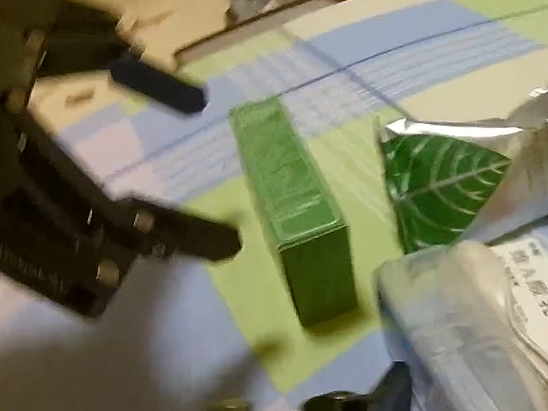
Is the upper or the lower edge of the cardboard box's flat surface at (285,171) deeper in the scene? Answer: the upper edge
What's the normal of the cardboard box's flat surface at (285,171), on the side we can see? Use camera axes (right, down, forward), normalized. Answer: [-0.23, -0.71, -0.66]
